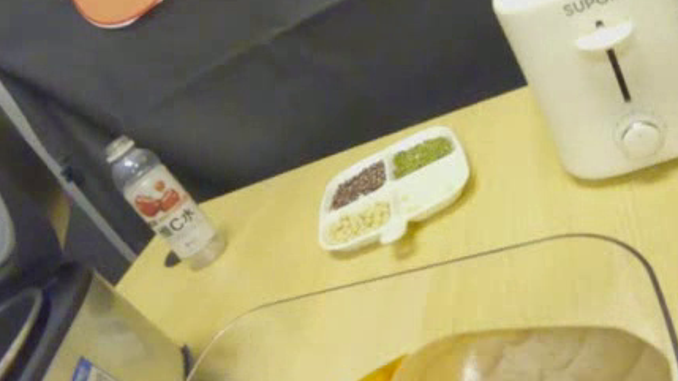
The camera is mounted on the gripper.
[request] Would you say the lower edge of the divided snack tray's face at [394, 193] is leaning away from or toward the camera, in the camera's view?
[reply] toward
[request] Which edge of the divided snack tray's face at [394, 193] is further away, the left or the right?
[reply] left
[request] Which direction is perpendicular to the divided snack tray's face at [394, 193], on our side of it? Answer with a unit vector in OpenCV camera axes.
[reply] (-0.58, -0.71, -0.40)
